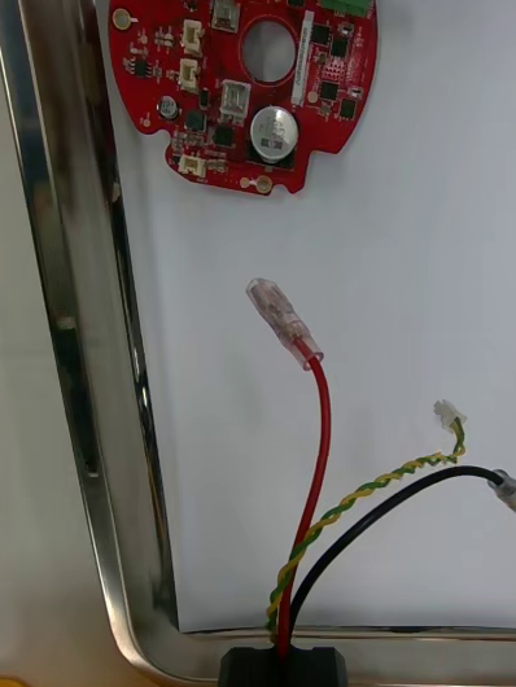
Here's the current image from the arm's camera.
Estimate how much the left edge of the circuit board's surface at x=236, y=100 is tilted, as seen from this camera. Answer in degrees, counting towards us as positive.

-2

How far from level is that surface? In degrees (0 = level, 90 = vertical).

9°

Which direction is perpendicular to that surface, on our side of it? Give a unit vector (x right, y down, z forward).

x=-0.01, y=0.21, z=-0.98

